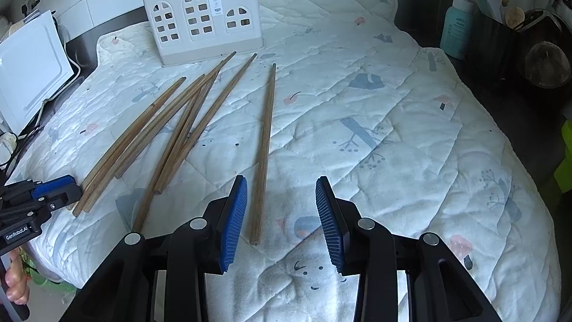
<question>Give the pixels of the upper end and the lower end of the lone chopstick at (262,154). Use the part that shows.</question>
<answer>(273,63) and (253,245)</answer>
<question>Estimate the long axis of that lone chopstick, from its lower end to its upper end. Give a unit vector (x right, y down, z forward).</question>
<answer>x=0.01, y=-0.77, z=0.63</answer>
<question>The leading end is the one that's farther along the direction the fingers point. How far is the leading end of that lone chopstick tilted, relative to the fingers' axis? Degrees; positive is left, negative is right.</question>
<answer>-2</answer>
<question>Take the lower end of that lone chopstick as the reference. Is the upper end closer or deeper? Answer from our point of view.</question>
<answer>Deeper</answer>
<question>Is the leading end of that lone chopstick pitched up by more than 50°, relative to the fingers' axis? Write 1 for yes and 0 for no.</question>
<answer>0</answer>
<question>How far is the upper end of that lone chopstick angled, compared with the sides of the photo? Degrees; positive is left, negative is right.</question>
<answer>-6</answer>
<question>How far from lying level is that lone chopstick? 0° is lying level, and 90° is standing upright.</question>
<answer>0°</answer>
